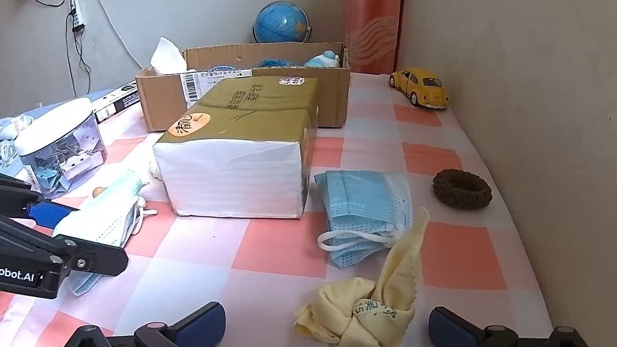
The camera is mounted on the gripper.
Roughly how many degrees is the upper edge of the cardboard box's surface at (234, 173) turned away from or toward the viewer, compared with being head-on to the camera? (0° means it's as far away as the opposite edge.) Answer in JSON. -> {"direction": "toward", "degrees": 32}
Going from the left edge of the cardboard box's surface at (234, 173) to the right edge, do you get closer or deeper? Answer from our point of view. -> closer
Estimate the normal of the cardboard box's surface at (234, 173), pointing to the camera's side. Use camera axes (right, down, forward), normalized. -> [-0.09, 0.51, -0.86]
